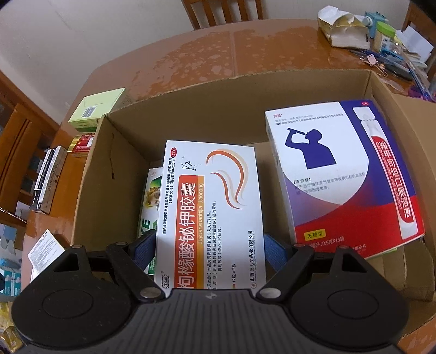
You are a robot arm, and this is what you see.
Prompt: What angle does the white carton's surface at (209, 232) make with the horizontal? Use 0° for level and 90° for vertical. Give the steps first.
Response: Normal (right, down, forward): x=0.11, y=-0.45, z=-0.89
Up: x=-0.23, y=-0.43, z=-0.87
Result: 19°.

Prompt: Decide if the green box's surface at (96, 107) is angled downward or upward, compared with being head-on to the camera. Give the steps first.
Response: Normal (right, down, forward): x=-0.22, y=-0.42, z=-0.88
Result: Upward.

